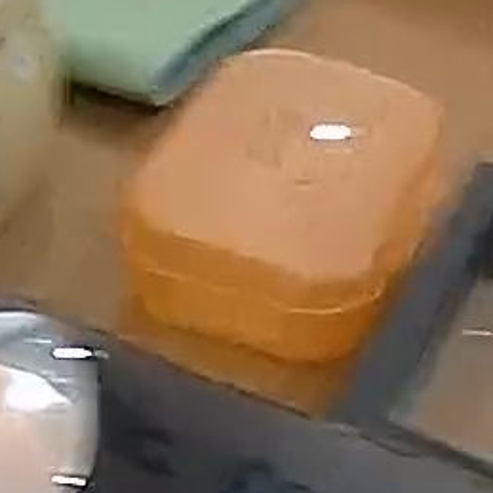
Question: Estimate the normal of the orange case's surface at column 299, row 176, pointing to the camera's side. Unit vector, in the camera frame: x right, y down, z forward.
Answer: [0.07, -0.75, -0.66]

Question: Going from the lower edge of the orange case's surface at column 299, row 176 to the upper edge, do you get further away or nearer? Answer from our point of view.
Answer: Further away.

